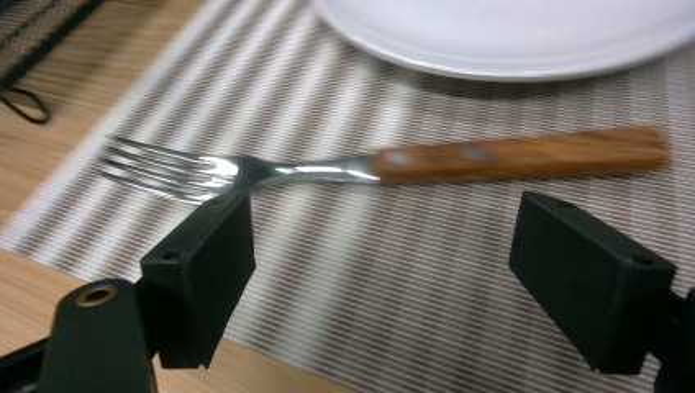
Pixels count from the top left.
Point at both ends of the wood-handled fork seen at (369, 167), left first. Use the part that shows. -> (102, 184) and (668, 149)
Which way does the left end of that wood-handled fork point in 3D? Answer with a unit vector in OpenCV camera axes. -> [-0.98, 0.05, 0.21]
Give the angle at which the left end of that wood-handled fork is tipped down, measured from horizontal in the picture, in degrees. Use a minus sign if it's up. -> 4
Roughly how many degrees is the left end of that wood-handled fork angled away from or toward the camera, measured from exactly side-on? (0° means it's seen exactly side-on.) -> Away by 13 degrees
